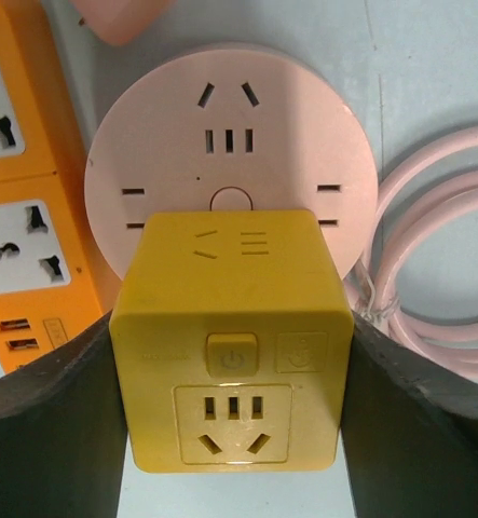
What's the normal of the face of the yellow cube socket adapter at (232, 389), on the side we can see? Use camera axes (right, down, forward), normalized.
x=0.01, y=0.38, z=-0.92
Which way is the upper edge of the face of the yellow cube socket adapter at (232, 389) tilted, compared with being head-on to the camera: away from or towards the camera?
Towards the camera.
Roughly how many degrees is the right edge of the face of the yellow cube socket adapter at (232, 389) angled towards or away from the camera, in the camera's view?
0 degrees.
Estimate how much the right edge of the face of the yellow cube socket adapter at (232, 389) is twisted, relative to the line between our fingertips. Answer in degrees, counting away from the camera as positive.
0
